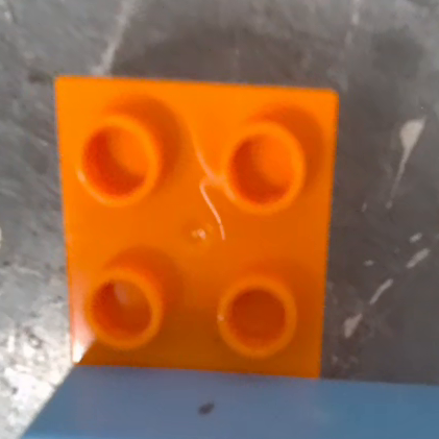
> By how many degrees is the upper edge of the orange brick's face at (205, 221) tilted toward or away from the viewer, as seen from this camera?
Toward by 6°.
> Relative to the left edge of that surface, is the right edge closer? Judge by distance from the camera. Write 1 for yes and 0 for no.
1
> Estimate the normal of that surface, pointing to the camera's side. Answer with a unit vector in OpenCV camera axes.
(-0.12, 0.10, -0.99)
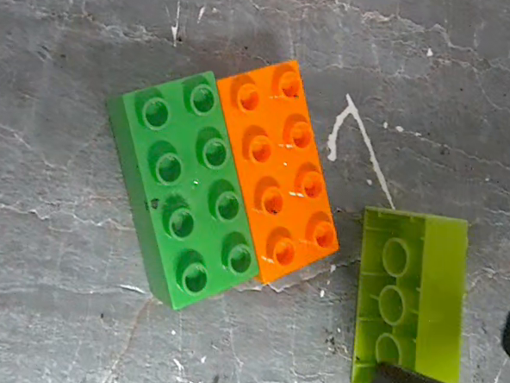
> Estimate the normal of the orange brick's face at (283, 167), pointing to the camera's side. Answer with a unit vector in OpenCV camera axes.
(0.50, 0.06, -0.87)
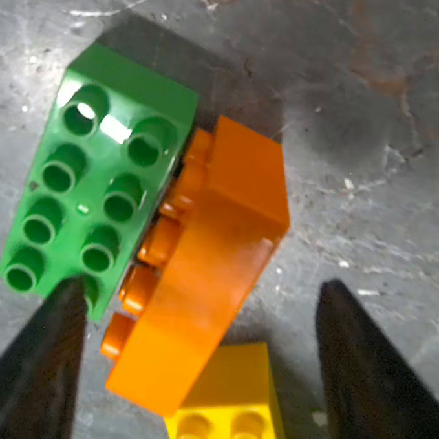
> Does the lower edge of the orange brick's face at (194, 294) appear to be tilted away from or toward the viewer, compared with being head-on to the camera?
Away.
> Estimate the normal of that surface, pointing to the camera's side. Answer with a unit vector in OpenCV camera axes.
(-0.11, 0.61, -0.78)
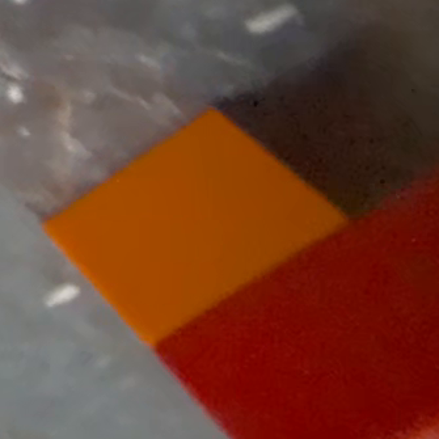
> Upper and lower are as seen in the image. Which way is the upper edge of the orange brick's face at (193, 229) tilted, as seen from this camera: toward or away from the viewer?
Away.
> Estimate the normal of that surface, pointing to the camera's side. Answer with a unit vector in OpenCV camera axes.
(-0.20, -0.30, -0.93)
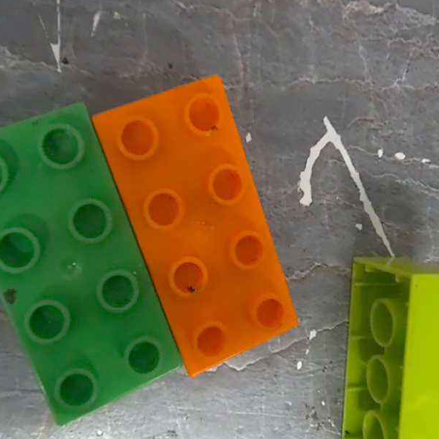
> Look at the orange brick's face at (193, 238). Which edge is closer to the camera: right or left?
Left.
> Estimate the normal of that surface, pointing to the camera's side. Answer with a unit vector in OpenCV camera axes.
(0.21, 0.05, -0.98)
